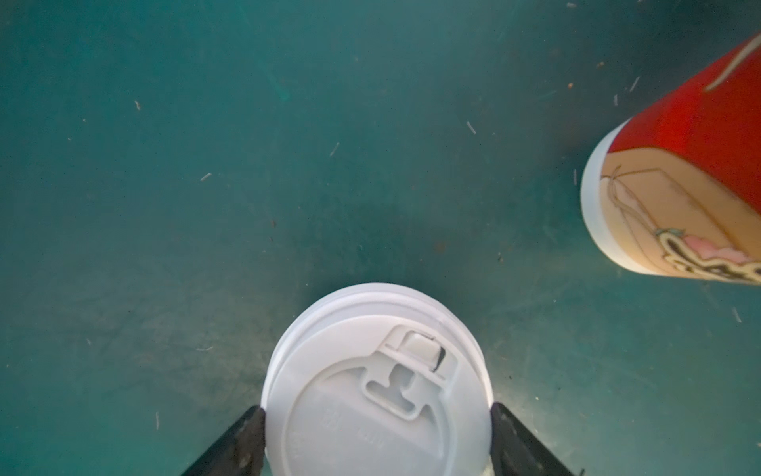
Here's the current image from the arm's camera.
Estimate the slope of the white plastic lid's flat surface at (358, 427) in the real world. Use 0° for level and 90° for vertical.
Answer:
2°
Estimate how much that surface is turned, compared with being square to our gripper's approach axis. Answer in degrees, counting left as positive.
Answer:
0
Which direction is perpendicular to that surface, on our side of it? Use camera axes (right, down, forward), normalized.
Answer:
(0.02, -0.02, -1.00)
